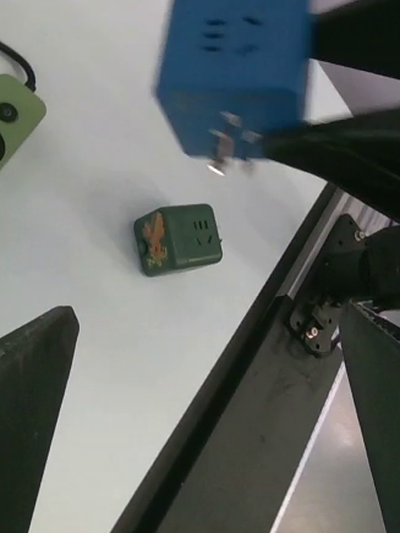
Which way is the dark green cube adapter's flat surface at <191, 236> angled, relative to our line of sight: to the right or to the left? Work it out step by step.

Normal (right, down, forward): [0.57, -0.17, -0.80]
Result: Right.

